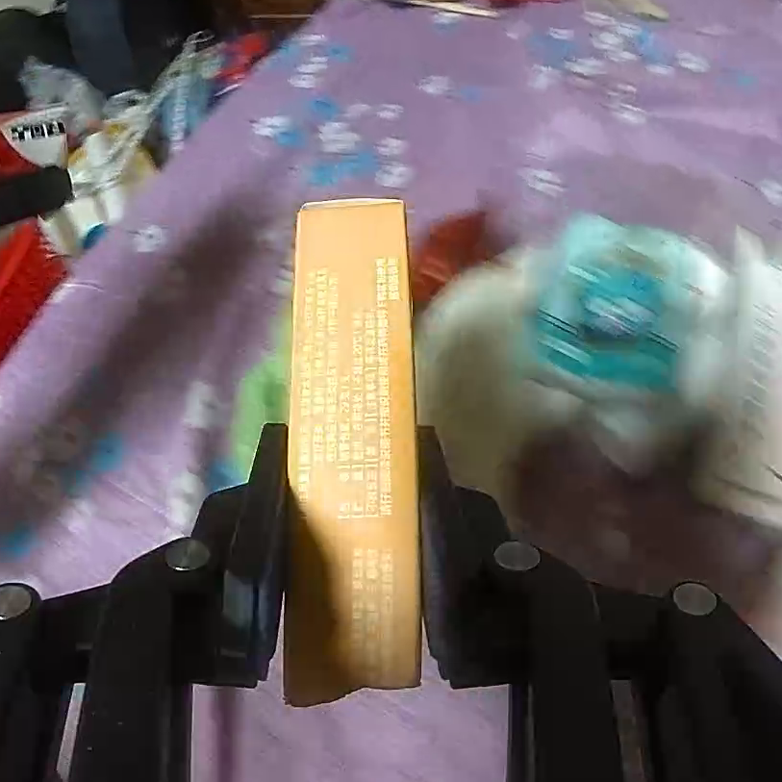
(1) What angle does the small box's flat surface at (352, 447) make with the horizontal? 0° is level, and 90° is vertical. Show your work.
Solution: Normal (right, down, forward): x=0.03, y=-0.33, z=-0.94
Up: x=-0.26, y=-0.49, z=-0.83
Result: 20 deg
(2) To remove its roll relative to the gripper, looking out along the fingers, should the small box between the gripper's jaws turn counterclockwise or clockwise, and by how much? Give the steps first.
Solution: Ends: upper (350, 200); lower (356, 706)
Axis, lower to upper (right, down, forward): x=-0.04, y=-0.95, z=0.32
Fingers: x=-0.08, y=-0.42, z=0.90
Result: turn it 1 deg CW
